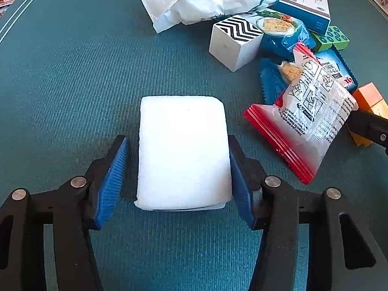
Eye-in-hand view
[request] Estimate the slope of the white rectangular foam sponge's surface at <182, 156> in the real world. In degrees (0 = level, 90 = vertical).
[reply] 7 degrees.
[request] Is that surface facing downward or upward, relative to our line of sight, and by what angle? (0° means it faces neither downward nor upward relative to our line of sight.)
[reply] 12 degrees up.
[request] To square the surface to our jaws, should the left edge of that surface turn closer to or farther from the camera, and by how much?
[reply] Turn it 1 degree farther from the camera.
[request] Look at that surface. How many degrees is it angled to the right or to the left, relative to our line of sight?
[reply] 3 degrees right.
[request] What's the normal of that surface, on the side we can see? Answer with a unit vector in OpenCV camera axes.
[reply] (0.10, -0.26, -0.96)
